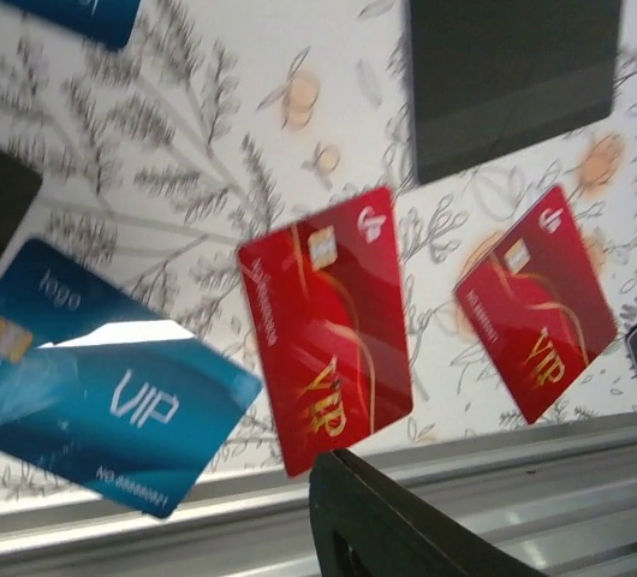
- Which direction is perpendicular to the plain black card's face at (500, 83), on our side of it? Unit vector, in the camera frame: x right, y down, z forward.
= (0.61, 0.28, -0.74)
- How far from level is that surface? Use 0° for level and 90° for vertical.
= 0 deg
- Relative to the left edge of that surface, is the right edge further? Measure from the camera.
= Yes
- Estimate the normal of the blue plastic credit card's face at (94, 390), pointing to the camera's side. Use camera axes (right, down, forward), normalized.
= (0.61, 0.28, -0.74)
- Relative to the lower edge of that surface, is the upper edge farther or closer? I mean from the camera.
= Closer
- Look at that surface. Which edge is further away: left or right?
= The right edge
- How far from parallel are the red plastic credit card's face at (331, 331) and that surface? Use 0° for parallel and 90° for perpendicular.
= 0 deg
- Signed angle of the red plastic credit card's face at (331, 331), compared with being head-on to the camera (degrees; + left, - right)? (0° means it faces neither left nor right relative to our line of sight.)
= -41
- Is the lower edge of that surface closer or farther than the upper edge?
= Farther
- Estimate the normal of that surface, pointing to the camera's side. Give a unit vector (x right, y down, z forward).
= (0.61, 0.28, -0.74)
